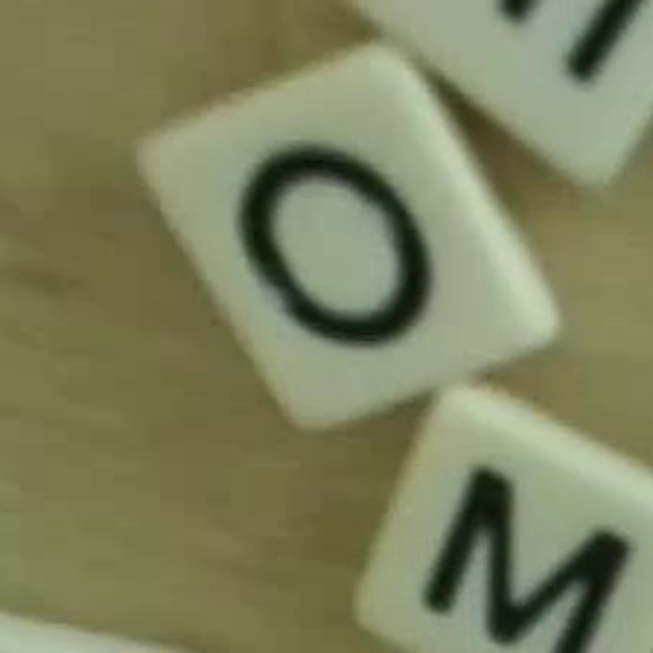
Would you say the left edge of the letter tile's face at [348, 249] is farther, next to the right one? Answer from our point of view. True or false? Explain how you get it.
Normal (right, down, forward): (-0.34, 0.27, -0.90)
Result: true
